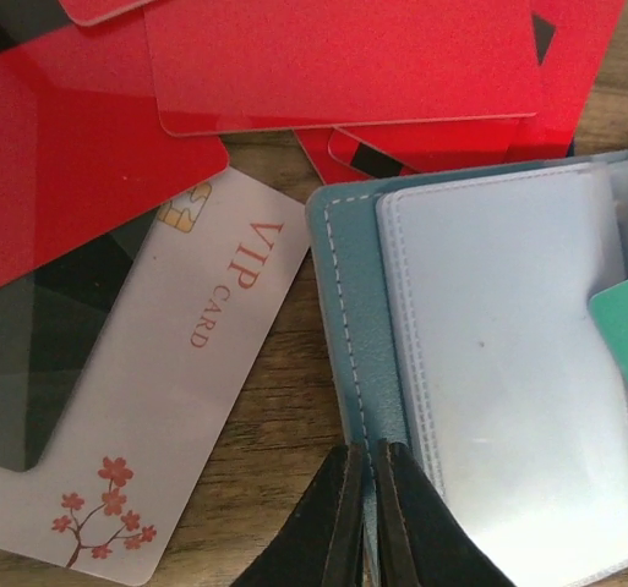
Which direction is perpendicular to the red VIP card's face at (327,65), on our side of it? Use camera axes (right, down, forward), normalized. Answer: (0.13, 0.00, -0.99)
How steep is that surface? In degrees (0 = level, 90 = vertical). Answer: 2°
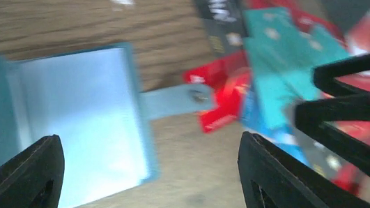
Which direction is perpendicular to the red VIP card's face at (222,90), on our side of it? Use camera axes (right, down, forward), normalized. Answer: (0.45, 0.00, -0.89)
